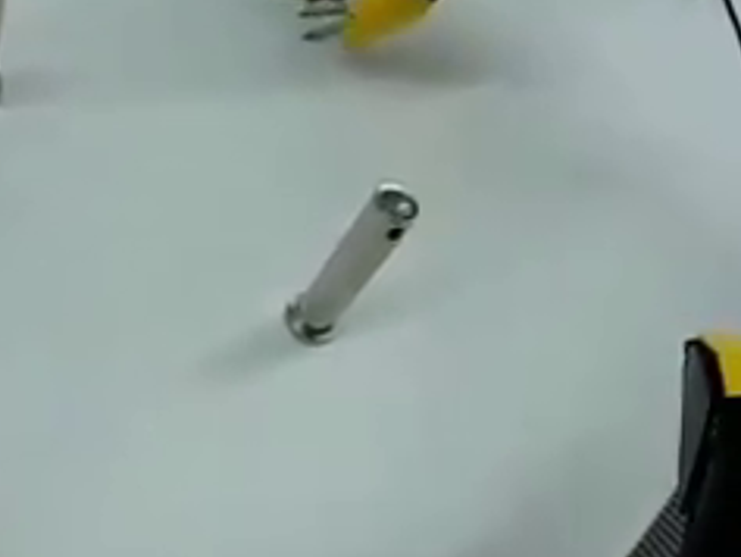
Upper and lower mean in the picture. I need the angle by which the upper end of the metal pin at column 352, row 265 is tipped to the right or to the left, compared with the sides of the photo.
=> Right by 36 degrees.
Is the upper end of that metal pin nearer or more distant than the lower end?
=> Nearer.
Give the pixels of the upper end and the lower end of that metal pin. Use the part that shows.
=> column 405, row 190 and column 297, row 338
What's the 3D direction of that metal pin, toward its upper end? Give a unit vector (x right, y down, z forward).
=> (0.42, -0.56, -0.71)
